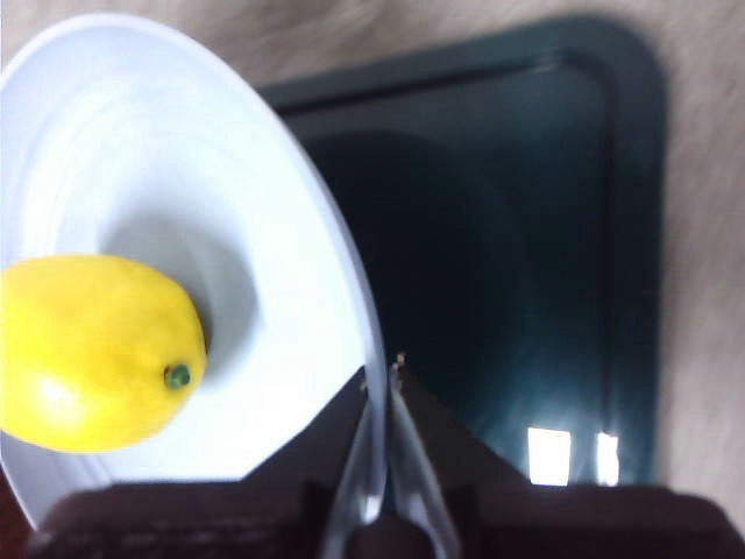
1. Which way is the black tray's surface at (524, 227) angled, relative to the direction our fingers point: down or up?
up
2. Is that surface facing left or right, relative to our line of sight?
left
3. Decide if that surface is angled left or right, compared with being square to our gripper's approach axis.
left
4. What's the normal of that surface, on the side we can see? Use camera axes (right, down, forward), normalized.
[-0.50, 0.04, -0.87]
